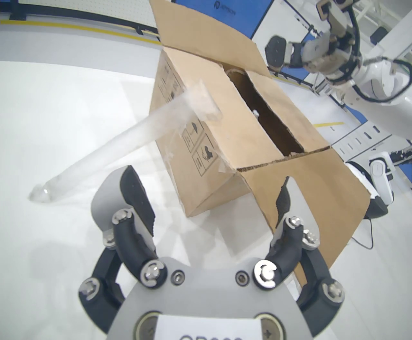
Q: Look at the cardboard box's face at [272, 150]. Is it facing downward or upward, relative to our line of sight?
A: Up.
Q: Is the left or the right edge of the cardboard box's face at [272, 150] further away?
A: Right.
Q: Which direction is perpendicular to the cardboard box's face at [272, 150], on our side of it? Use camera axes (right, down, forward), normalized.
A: (0.41, -0.50, -0.76)
